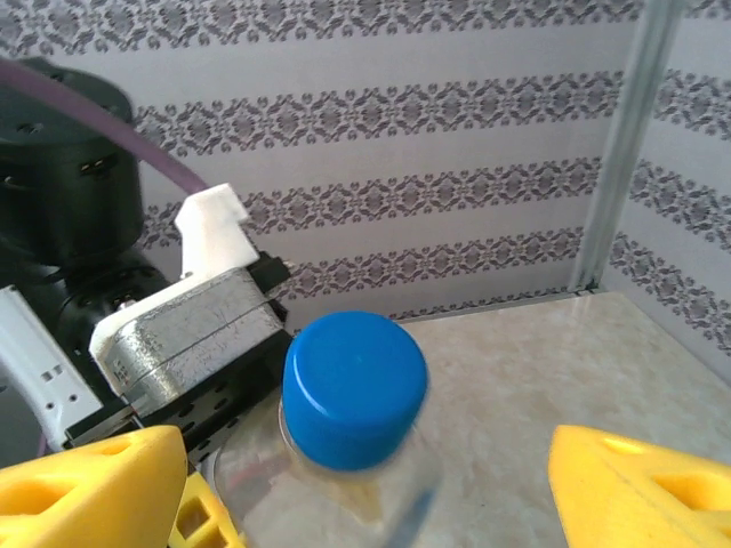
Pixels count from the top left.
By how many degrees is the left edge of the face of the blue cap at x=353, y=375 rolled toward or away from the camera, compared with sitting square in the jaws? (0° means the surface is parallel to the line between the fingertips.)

8 deg toward the camera

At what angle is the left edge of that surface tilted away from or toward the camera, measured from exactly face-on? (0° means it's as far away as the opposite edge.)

7 deg toward the camera

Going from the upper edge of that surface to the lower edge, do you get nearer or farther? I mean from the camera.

nearer

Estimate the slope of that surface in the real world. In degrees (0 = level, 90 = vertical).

20 deg

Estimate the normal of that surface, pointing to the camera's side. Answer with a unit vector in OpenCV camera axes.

[0.13, -0.63, -0.76]

